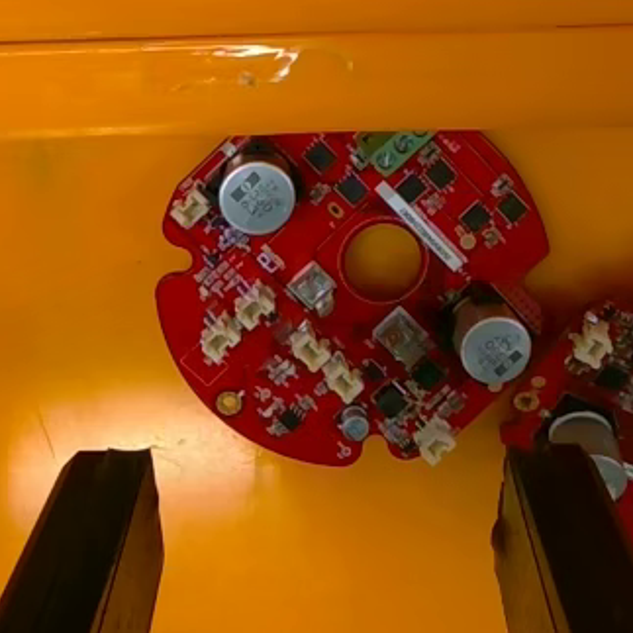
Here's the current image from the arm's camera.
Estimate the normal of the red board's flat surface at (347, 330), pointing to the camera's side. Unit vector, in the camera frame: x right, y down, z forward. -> (0.06, 0.40, -0.91)
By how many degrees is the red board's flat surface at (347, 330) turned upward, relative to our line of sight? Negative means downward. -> -25
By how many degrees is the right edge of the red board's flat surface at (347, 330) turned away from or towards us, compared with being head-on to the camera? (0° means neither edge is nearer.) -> 6 degrees away from us
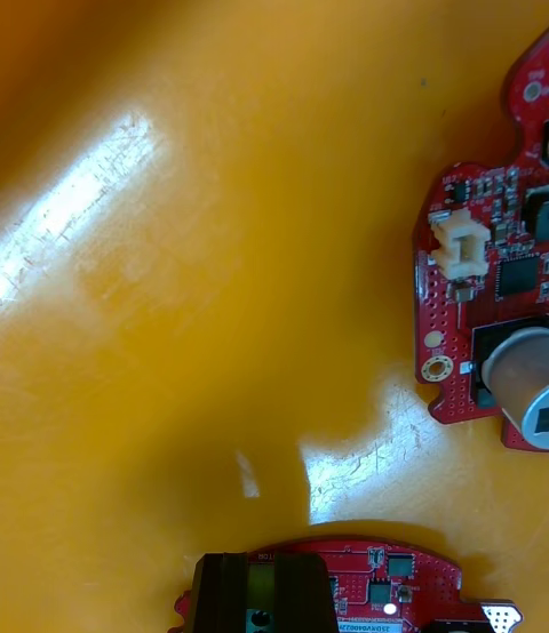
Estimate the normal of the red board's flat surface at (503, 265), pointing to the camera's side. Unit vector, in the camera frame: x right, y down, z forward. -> (0.06, 0.45, -0.89)
